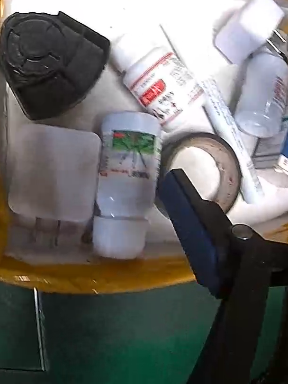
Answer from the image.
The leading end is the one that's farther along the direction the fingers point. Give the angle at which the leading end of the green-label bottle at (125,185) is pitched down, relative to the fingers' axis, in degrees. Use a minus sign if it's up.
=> -62
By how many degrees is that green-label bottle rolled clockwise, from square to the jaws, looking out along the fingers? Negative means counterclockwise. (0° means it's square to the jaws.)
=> 8
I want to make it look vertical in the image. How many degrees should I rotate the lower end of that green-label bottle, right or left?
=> turn it 7° right
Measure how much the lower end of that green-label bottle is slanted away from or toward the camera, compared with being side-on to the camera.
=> 4° away
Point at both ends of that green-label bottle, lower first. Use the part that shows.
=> (114,259) and (133,111)
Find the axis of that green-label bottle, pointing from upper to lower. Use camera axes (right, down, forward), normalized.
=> x=-0.11, y=0.99, z=0.08
